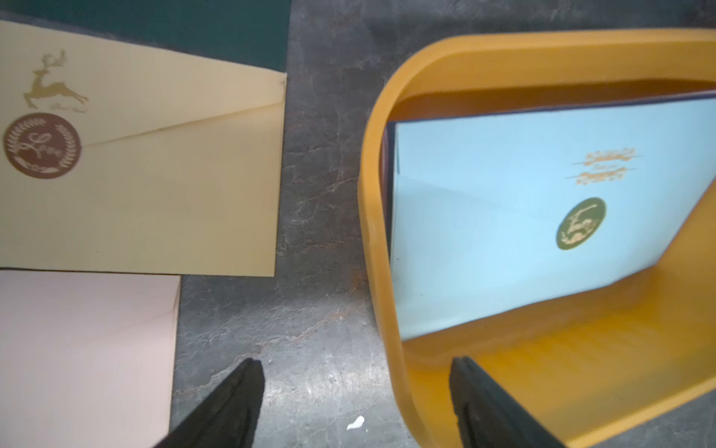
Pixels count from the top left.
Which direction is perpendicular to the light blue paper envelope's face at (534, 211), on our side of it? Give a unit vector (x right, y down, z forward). [0.28, 0.39, -0.88]
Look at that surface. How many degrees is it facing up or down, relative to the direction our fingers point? 3° up
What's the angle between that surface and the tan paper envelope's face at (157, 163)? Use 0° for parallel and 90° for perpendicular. 23°
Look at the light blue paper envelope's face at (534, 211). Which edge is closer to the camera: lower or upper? The upper edge
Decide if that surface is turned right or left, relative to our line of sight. Right
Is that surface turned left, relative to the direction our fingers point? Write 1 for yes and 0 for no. 0
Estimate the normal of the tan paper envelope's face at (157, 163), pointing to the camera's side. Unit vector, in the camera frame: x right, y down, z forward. [0.22, 0.00, -0.98]
